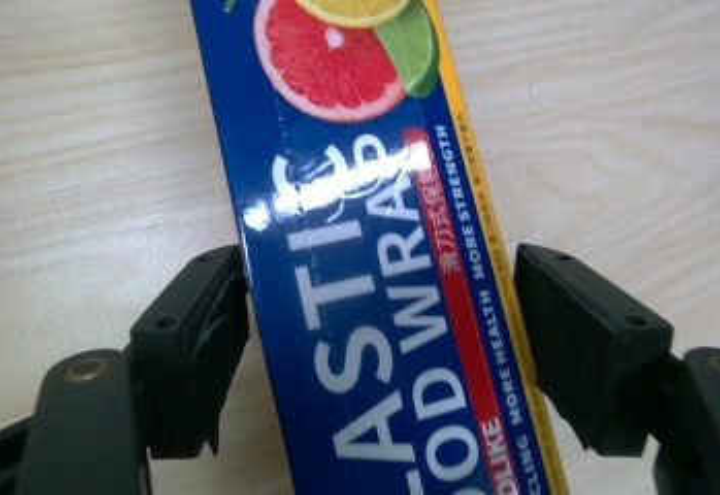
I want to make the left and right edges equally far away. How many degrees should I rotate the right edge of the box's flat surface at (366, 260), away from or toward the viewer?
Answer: turn it 11° toward the viewer
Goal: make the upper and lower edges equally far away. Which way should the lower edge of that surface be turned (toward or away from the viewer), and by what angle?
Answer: turn it 5° away from the viewer
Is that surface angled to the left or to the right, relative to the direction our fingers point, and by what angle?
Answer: 8° to the right
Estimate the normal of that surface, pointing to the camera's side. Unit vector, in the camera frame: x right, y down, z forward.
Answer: x=0.17, y=-0.11, z=-0.98
